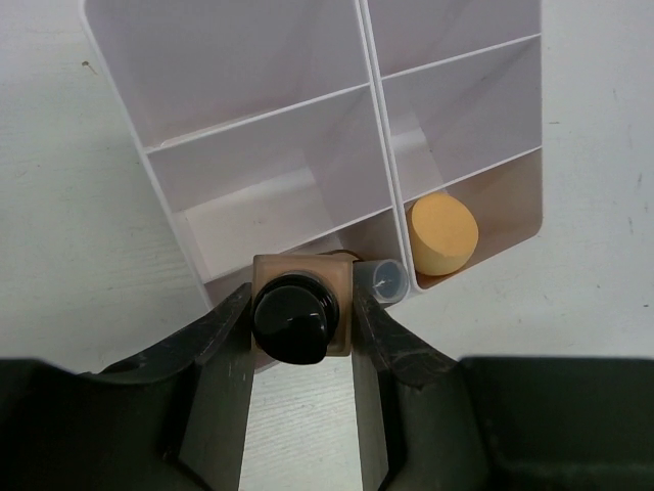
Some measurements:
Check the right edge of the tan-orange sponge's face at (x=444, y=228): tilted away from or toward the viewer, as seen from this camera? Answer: Away from the viewer.
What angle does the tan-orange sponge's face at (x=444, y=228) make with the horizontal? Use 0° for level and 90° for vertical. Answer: 12°.
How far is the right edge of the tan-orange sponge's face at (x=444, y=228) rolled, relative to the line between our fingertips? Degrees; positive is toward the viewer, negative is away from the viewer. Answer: -18
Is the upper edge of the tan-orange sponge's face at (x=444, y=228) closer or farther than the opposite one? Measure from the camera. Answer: Farther.
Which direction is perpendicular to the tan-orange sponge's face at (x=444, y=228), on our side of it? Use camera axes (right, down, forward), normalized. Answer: (0.31, -0.29, -0.91)
